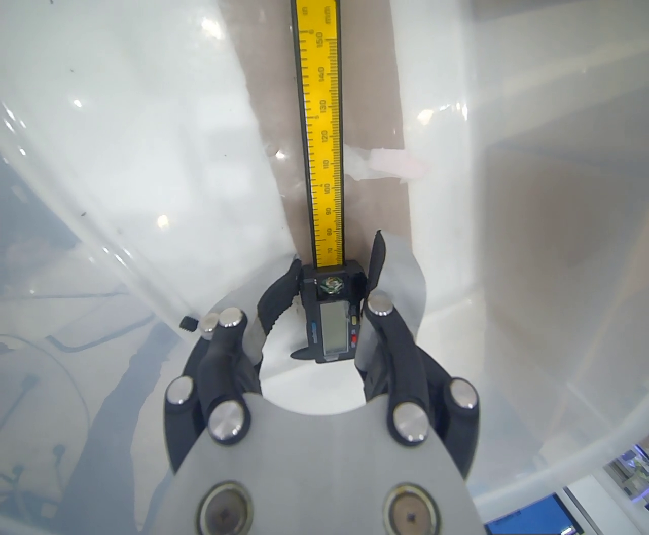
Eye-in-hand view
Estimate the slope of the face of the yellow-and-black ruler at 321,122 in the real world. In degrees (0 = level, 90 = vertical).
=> 2 deg
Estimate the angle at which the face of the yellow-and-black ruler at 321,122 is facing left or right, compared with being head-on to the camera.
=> right by 8 deg
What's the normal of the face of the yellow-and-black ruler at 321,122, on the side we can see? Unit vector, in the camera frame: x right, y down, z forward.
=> (0.14, 0.53, -0.84)
